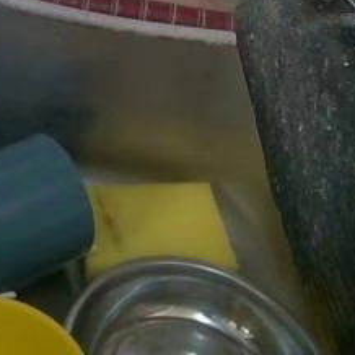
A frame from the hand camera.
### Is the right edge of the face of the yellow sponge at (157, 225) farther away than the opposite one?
yes

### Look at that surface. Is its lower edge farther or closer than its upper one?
closer

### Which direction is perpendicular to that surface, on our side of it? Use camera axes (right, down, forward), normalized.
(0.18, -0.61, -0.77)

